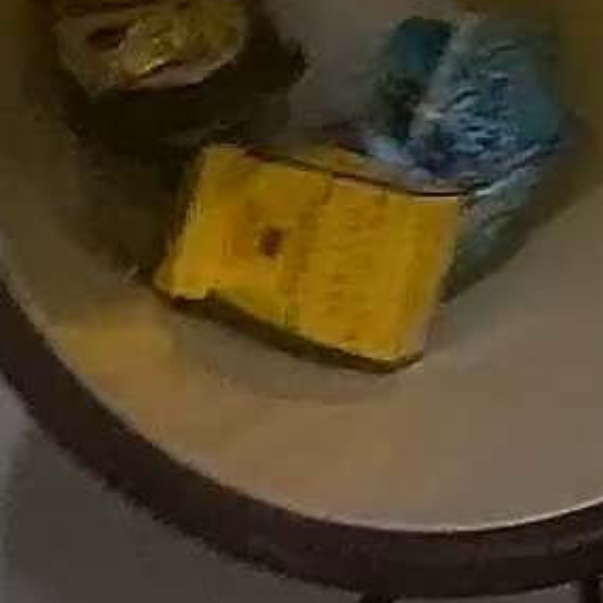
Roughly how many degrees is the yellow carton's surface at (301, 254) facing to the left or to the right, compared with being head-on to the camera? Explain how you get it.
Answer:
Normal (right, down, forward): [-0.47, -0.02, -0.88]
Result: To the left by 28°.
